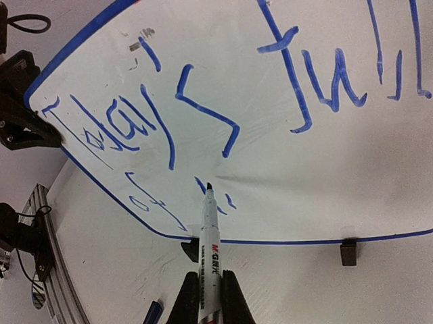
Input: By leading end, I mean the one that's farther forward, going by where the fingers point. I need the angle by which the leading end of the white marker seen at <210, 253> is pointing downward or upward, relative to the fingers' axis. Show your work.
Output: Ends: upper <210, 183>; lower <210, 323>
Axis, lower to upper (right, down, forward): [-0.02, -0.58, 0.81]
Fingers: [-0.02, -0.44, 0.90]
Result: upward by 9 degrees
